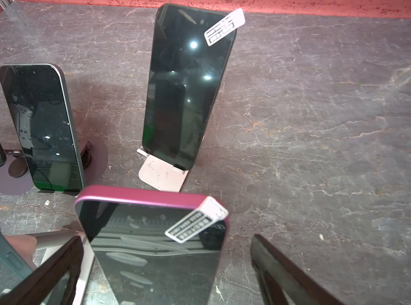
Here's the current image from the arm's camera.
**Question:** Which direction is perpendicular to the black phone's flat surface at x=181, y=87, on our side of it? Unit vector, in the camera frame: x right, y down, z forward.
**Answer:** x=-0.25, y=0.46, z=-0.85

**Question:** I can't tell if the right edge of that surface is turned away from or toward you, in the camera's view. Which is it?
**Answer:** Toward

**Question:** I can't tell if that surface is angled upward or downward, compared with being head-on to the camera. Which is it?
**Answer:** Down

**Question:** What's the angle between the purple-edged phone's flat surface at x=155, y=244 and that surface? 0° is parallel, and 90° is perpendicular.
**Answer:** 19°

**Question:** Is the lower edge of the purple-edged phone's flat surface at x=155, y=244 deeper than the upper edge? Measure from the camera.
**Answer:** Yes

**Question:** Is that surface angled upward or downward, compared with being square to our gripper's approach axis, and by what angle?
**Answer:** 7° down

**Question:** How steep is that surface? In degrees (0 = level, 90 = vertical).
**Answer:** 60°

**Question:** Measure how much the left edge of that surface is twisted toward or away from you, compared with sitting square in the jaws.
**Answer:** 7° away

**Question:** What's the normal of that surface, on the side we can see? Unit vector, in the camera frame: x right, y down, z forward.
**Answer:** x=0.07, y=0.56, z=-0.83

